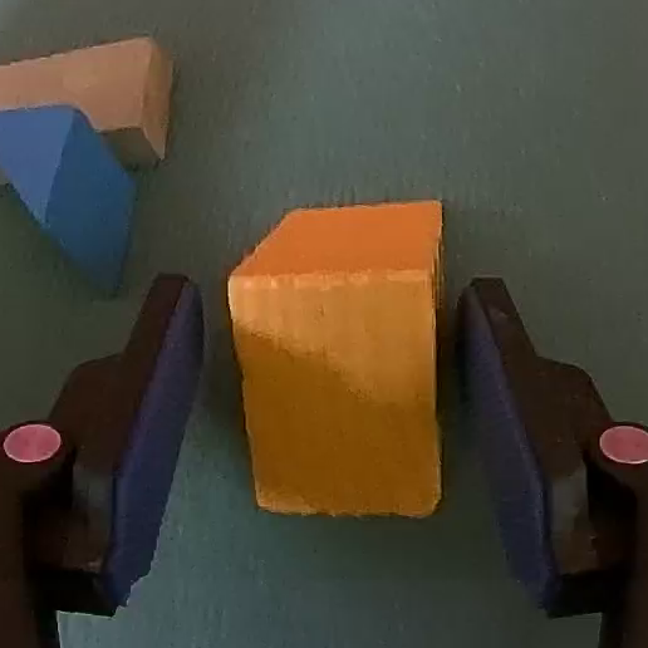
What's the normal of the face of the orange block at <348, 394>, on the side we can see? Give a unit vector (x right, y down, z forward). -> x=-0.20, y=0.32, z=-0.93
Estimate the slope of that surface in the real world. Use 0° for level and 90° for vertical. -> 42 degrees
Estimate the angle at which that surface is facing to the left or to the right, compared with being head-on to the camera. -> 10 degrees to the left
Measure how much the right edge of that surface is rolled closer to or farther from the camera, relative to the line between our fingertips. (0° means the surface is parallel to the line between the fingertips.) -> 12 degrees closer to the camera
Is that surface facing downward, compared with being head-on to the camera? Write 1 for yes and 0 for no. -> 1
